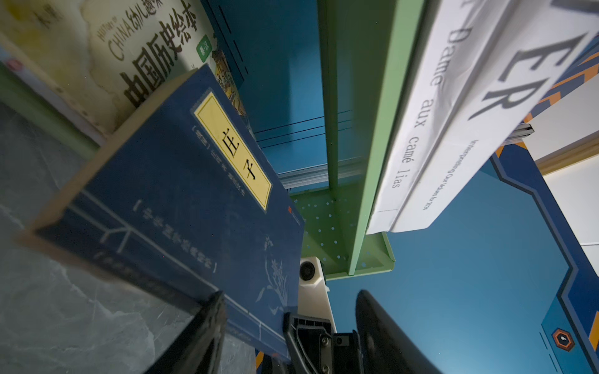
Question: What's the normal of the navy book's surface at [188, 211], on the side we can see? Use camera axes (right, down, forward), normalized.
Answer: x=0.92, y=-0.23, z=-0.32

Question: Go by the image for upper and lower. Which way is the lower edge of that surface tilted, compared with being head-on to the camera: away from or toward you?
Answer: toward me

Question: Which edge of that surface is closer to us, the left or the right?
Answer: the left edge

